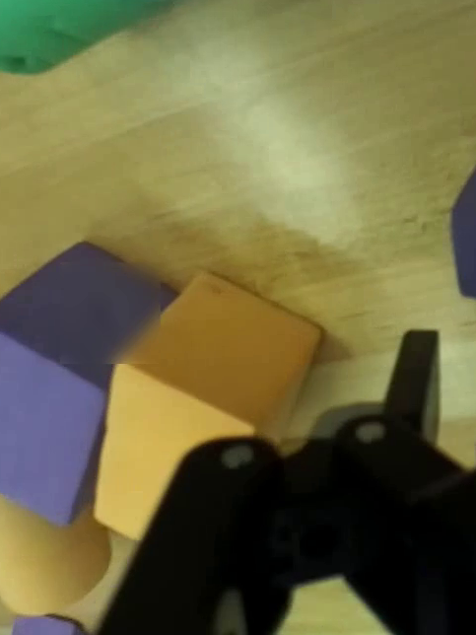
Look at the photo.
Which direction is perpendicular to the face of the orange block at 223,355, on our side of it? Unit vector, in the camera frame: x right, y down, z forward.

x=0.15, y=-0.62, z=-0.77

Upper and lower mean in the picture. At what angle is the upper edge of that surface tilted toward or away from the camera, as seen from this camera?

away by 36°

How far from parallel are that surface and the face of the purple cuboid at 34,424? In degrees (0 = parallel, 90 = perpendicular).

85°

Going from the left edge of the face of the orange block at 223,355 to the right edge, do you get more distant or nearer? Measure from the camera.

more distant

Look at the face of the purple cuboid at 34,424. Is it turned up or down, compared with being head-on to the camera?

down

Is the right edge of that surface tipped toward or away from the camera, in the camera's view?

toward

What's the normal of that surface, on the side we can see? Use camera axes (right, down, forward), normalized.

x=-0.49, y=0.56, z=-0.67

